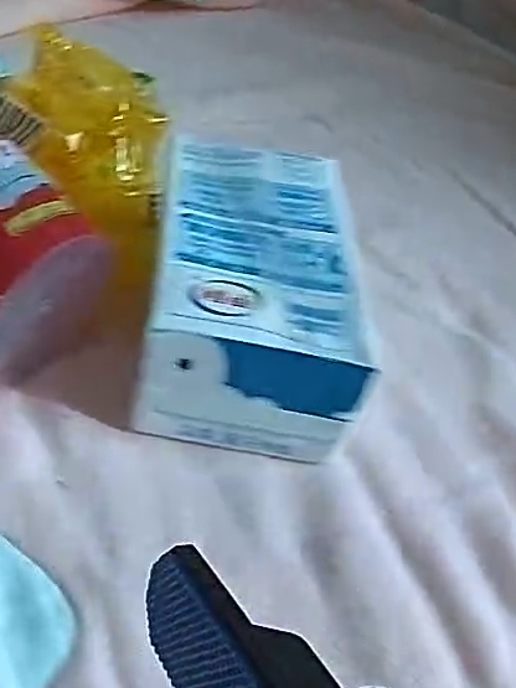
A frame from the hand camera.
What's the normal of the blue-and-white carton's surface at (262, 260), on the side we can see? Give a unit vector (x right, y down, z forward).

[0.24, -0.71, -0.66]

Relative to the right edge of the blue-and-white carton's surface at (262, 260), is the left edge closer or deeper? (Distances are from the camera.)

Closer

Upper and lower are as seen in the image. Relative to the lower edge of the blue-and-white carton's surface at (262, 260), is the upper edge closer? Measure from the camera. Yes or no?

No

